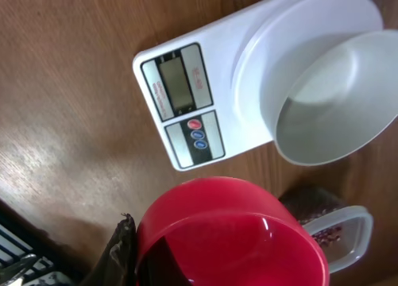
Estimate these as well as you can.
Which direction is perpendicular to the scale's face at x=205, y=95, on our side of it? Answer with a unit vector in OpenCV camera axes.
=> (0.24, 0.60, -0.76)
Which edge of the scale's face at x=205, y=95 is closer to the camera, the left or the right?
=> The left edge
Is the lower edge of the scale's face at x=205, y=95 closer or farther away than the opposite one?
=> Farther away
